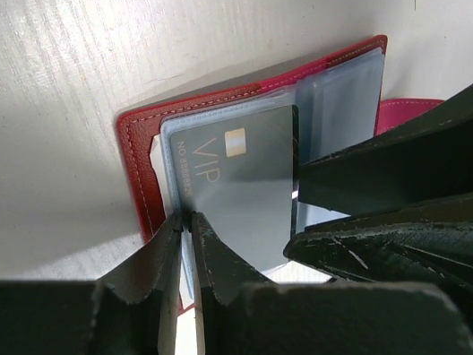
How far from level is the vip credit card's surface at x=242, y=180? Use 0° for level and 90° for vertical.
4°
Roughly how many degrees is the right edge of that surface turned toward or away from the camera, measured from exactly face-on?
Away from the camera by 39°
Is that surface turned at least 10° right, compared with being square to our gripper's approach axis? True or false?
True
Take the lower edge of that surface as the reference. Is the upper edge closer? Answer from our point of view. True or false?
True
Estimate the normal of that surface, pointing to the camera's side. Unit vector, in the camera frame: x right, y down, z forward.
[0.59, 0.31, -0.75]
